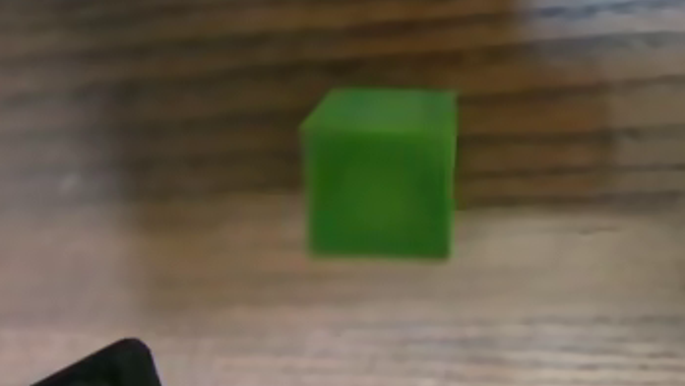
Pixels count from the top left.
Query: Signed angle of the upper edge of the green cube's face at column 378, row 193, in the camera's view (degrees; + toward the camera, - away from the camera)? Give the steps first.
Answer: Normal (right, down, forward): (-0.21, 0.31, -0.92)
Result: 19
